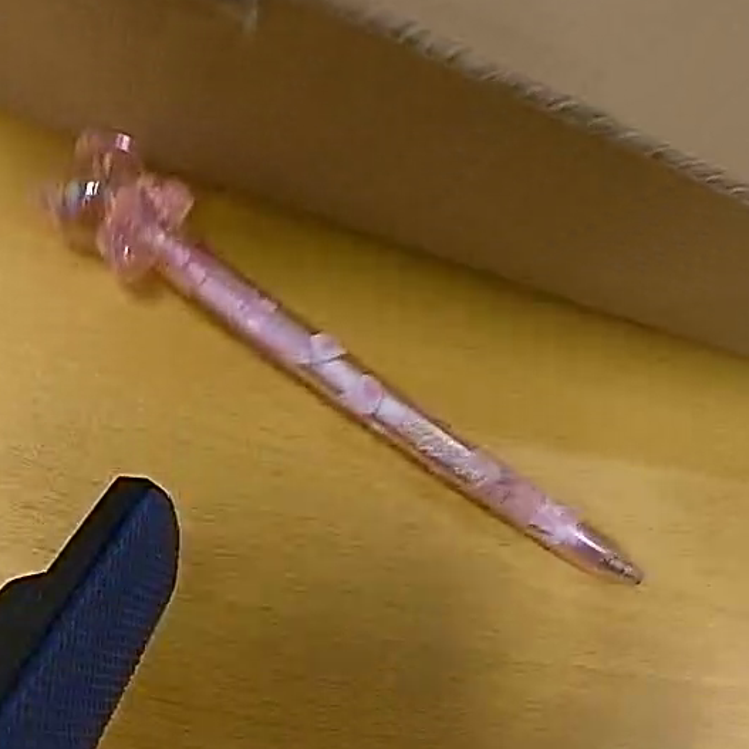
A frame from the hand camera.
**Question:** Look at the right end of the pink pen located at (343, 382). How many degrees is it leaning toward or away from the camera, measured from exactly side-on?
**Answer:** away by 14 deg

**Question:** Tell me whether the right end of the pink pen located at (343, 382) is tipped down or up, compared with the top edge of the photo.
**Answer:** down

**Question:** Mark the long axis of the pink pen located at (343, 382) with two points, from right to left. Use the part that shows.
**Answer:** (641, 580) and (59, 165)

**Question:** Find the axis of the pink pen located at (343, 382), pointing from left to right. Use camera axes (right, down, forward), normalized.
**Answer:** (0.79, 0.57, 0.23)

